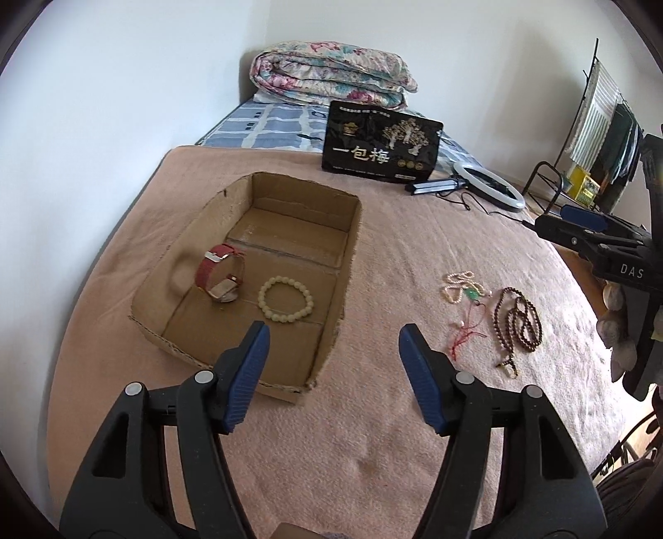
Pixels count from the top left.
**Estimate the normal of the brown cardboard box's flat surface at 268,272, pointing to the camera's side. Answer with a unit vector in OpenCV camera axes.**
[0.17, -0.65, -0.74]

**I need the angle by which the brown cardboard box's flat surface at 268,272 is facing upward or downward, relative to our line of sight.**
Up by 40°.

